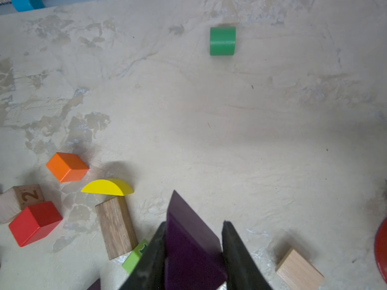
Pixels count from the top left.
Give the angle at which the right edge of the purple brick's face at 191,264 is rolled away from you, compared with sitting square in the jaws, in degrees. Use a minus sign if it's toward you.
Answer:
0
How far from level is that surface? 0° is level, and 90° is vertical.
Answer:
13 deg
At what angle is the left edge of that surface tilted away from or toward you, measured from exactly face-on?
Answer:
away from me by 3 deg
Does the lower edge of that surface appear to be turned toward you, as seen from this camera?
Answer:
no
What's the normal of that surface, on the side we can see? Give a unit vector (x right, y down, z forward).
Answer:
[-0.03, 0.09, -1.00]
